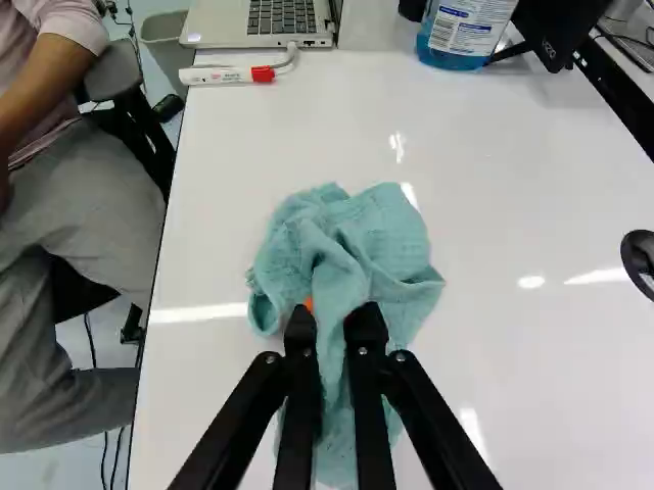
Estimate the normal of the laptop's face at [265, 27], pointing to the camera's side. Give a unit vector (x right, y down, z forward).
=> x=0.02, y=-0.40, z=-0.92
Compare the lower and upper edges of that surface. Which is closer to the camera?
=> lower
